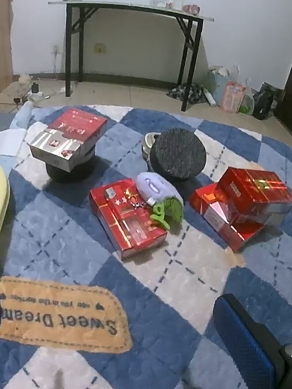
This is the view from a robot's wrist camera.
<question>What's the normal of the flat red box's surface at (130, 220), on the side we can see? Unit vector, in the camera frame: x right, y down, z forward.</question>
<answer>(0.14, -0.59, -0.79)</answer>
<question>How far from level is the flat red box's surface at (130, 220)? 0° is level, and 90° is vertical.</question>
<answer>7°</answer>
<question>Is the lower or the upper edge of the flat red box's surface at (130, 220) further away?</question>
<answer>the upper edge</answer>
